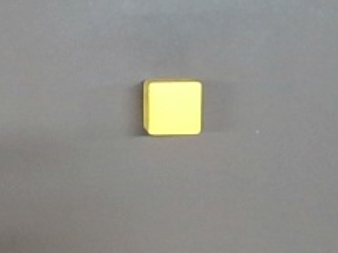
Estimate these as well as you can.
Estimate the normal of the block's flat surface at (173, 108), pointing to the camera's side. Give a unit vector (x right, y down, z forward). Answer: x=0.10, y=0.11, z=-0.99
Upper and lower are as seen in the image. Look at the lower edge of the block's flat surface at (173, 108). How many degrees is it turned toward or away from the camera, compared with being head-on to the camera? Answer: 5° away from the camera
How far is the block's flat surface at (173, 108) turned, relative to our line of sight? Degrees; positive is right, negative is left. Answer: 6
